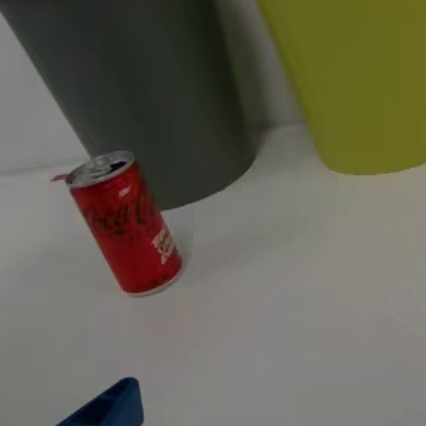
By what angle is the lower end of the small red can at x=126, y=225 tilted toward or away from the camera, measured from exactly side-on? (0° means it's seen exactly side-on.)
away from the camera by 23 degrees
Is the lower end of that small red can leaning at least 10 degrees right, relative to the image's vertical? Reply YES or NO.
YES
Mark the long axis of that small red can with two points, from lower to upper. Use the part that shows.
x=158, y=289 and x=94, y=158
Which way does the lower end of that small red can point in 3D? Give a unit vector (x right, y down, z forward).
(0.33, 0.85, 0.41)
